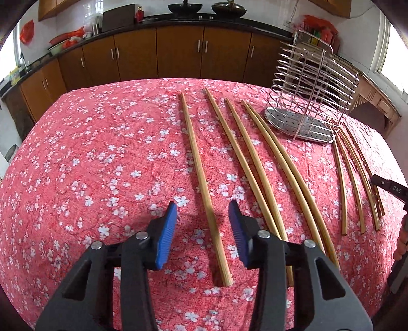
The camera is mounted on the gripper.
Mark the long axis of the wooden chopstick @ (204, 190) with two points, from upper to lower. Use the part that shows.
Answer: (181, 92) and (228, 286)
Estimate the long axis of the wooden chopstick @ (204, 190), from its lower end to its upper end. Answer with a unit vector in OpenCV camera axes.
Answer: (-0.21, -0.79, 0.58)
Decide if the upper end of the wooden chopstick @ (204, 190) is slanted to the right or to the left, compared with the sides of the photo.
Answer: left
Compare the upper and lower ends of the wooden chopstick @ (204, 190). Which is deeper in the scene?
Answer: upper
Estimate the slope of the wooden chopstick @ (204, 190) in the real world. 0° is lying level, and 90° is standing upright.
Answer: 0°
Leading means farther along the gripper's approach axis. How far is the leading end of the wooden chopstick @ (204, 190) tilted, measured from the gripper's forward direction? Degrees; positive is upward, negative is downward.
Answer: 38
